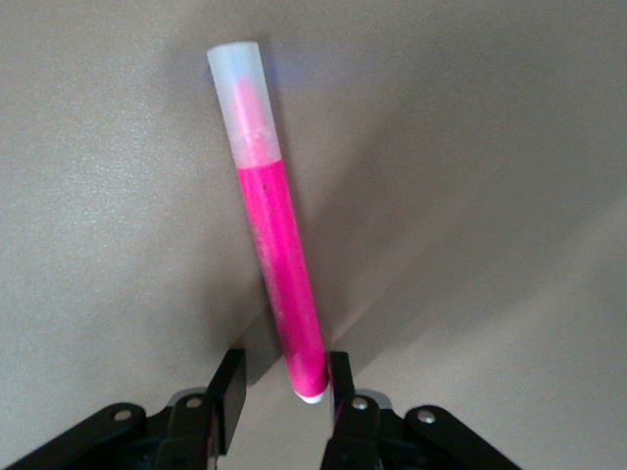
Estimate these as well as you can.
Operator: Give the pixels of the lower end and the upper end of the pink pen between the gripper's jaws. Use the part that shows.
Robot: [315, 402] and [230, 43]
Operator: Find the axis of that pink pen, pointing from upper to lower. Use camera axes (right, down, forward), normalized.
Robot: x=0.19, y=0.93, z=0.31
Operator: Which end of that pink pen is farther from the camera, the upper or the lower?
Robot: lower
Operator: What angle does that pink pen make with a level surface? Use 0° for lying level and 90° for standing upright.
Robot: 1 deg
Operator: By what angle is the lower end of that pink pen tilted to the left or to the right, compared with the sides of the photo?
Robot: 13 deg right
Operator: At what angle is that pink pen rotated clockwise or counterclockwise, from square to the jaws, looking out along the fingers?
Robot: 10 deg CCW
